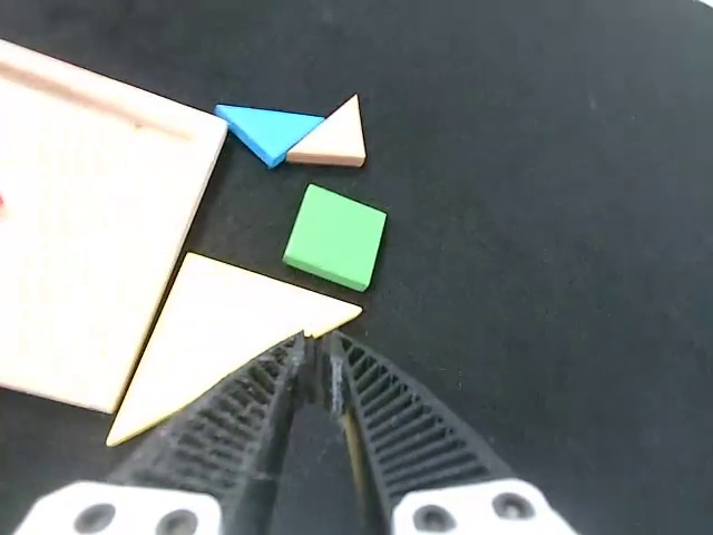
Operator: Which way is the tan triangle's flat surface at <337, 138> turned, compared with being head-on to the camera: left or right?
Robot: Right.
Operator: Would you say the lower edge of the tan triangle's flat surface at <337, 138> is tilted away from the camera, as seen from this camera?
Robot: No.
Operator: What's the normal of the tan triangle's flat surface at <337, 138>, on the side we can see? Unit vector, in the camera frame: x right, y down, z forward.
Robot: [0.27, -0.31, -0.91]
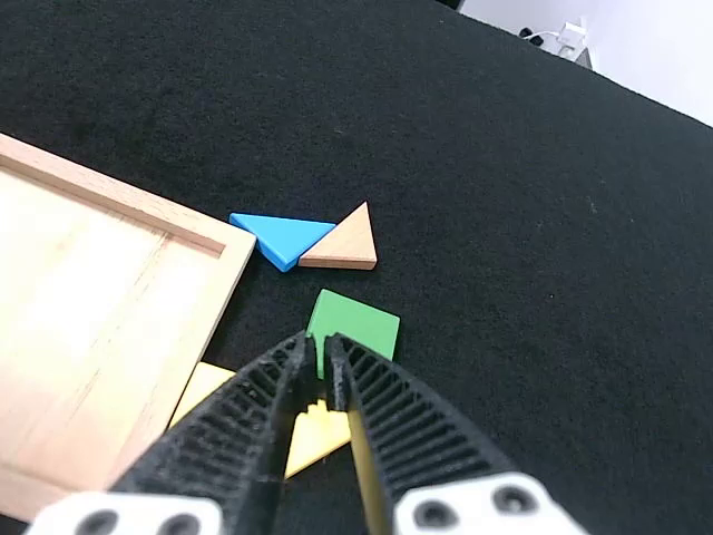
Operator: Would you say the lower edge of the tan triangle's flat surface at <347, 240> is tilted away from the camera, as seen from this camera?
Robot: No.
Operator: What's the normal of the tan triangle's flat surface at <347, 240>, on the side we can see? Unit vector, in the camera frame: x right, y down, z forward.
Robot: [0.28, -0.48, -0.83]
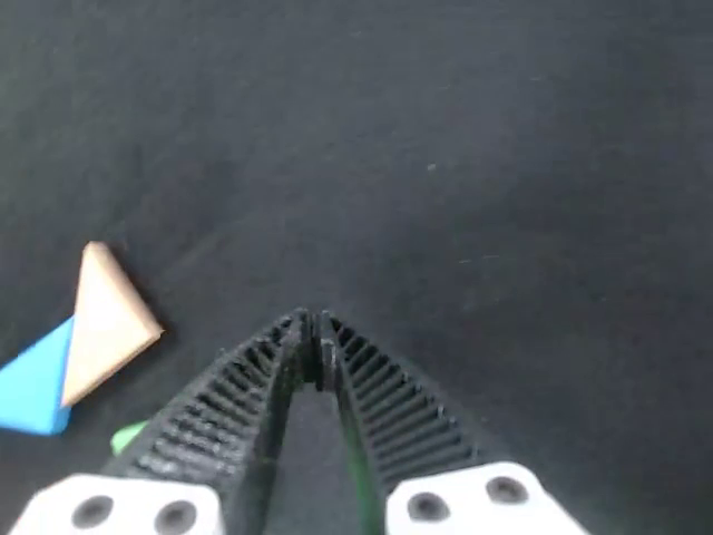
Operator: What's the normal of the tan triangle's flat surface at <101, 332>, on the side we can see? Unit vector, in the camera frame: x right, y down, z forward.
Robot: [-0.06, -0.03, -1.00]
